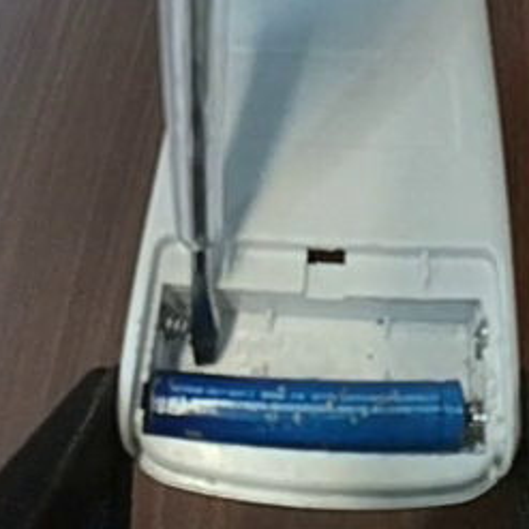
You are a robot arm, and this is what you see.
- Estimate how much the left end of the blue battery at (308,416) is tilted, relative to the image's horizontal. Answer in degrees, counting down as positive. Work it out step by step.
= Ends: left (146,408); right (470,413)
Result: -1
